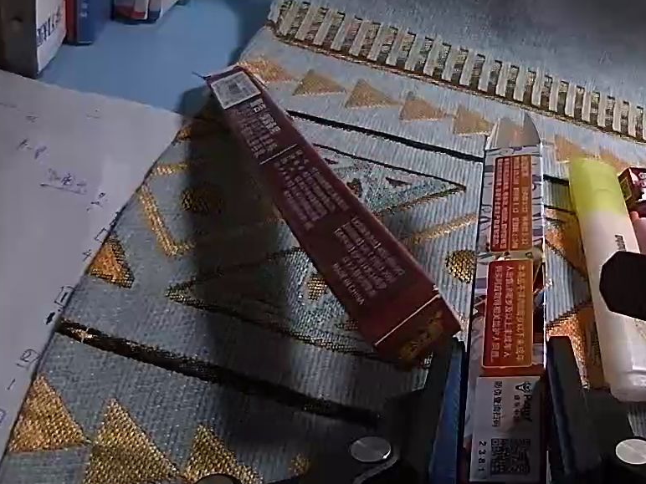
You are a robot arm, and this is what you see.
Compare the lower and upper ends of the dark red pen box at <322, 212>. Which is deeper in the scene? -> upper
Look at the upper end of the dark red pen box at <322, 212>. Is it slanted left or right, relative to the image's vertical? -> left
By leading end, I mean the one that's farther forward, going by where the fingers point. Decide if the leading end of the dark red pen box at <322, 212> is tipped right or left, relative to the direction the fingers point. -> left
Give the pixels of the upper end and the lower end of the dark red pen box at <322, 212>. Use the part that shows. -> <221, 66> and <433, 352>
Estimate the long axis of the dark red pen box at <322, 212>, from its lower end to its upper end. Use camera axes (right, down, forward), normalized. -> [-0.46, -0.62, 0.63]
